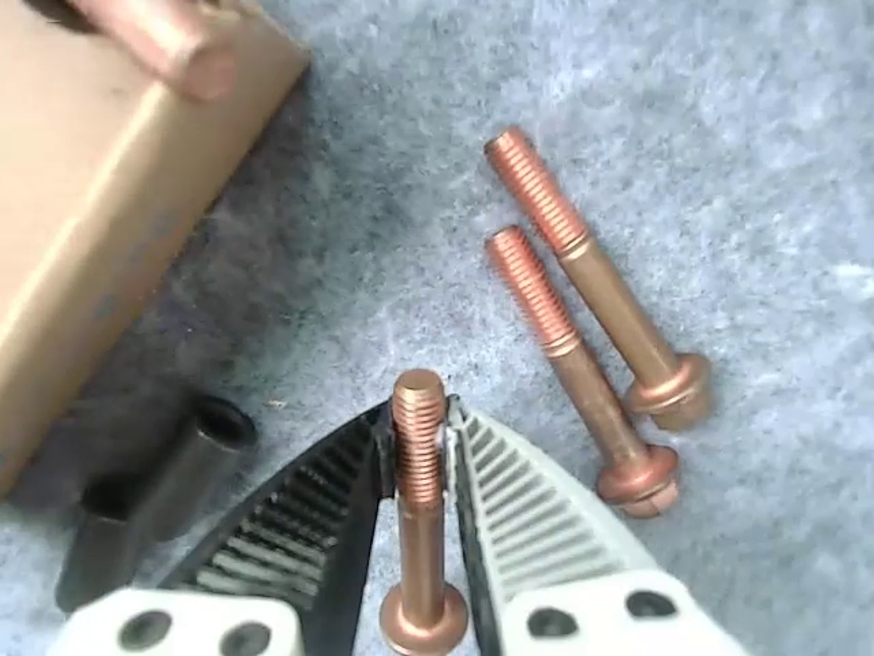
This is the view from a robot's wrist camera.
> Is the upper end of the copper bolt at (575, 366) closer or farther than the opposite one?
closer
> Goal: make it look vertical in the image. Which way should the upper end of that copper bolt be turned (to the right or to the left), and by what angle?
turn it 30 degrees right
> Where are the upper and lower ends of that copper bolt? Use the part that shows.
(498, 232) and (659, 513)
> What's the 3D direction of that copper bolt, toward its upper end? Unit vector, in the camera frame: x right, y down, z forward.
[-0.51, -0.83, -0.23]
